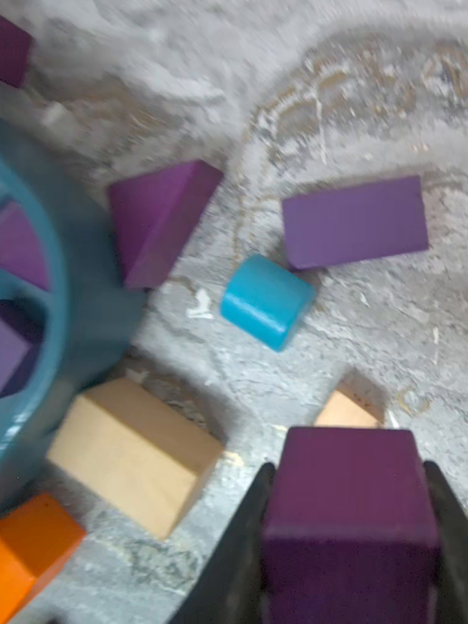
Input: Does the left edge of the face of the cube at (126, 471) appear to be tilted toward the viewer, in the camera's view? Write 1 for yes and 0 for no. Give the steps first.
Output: Normal (right, down, forward): x=-0.36, y=0.09, z=-0.93
Result: 0
